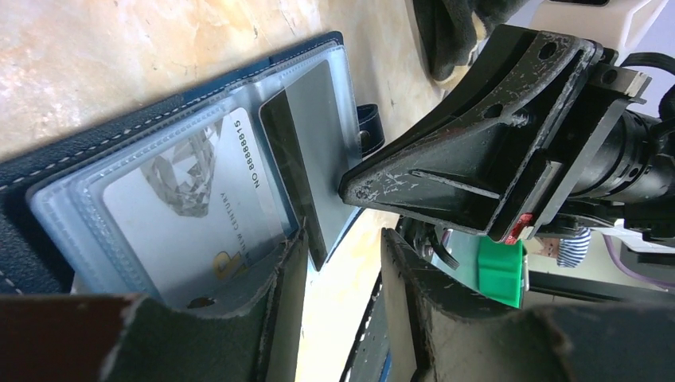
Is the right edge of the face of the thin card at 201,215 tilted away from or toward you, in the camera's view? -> away
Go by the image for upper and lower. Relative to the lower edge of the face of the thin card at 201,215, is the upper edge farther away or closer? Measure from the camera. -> closer
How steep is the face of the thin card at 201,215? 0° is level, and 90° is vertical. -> 1 degree
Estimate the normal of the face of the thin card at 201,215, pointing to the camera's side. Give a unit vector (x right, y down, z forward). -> (0.87, 0.08, -0.48)
